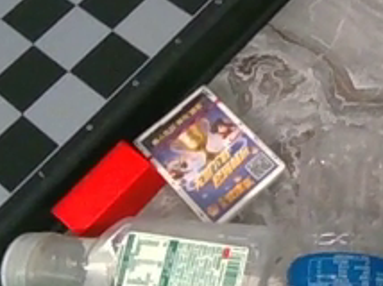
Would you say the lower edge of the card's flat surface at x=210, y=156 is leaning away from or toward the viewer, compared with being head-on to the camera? Toward.
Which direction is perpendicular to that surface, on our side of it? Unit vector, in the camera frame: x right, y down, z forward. x=-0.33, y=-0.45, z=-0.83
